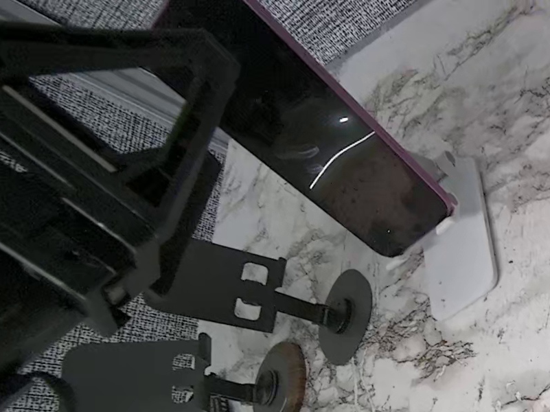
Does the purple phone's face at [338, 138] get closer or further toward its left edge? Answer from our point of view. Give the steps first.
Normal (right, down, forward): [-0.25, 0.60, -0.76]
Result: further
